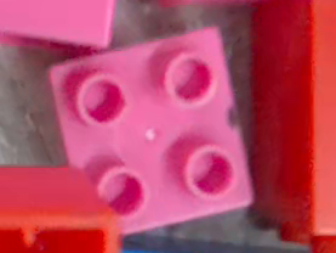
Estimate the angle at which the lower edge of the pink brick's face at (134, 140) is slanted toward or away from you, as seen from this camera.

6° away from me

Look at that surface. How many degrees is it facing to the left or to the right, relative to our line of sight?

11° to the right

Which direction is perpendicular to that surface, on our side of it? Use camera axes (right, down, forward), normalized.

x=0.23, y=0.08, z=-0.97

